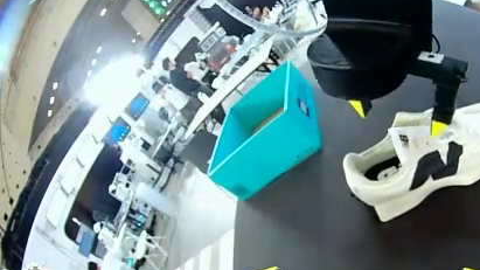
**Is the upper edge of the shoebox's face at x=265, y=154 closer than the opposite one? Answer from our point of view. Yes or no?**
yes

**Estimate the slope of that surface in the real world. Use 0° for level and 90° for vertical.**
90 degrees

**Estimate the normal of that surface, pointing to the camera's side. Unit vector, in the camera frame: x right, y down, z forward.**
x=-0.12, y=0.58, z=-0.81

